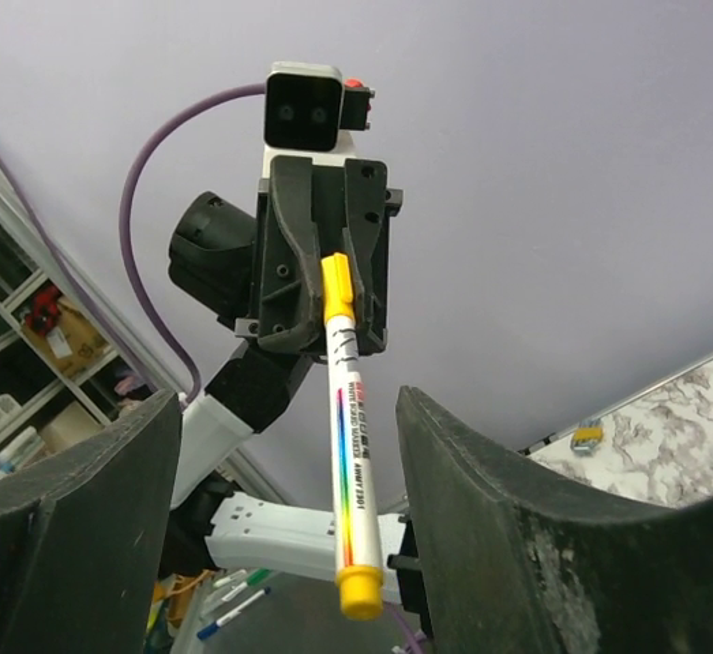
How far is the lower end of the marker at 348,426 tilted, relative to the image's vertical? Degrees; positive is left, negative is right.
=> -4
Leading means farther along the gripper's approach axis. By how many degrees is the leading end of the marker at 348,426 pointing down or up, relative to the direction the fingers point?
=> 12° down
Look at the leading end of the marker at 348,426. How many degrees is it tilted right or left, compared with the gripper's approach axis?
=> 0°
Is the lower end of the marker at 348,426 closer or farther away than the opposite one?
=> closer
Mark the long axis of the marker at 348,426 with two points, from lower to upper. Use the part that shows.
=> 363,619 and 334,254
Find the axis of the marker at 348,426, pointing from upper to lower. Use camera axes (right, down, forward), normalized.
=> [0.07, 0.61, -0.79]
